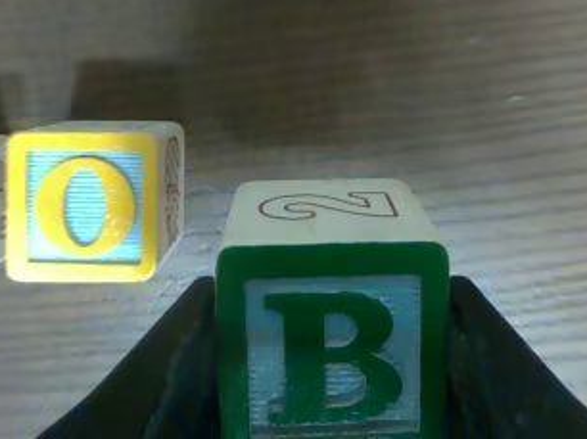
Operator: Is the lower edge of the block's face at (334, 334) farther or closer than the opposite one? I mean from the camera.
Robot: Farther.
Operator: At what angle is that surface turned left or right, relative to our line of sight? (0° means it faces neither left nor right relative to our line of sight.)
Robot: 4° right.
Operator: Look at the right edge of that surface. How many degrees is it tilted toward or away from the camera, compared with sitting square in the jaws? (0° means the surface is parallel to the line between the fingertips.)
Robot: 2° away.
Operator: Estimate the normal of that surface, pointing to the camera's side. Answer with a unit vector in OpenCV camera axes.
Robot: (0.00, 0.19, -0.98)
